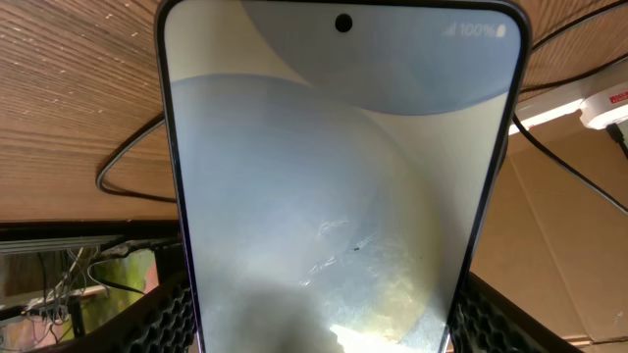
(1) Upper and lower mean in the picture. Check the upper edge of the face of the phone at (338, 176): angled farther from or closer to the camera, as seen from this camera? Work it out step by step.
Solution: Normal (right, down, forward): [-0.10, 0.38, -0.92]
Result: Closer
